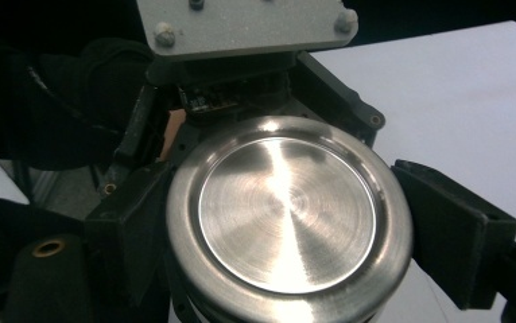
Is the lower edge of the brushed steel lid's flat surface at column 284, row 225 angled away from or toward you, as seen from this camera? toward
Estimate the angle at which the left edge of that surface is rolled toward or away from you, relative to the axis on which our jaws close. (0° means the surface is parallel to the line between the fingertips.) 0 degrees
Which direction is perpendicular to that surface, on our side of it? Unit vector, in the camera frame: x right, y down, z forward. [0.02, -0.55, -0.84]
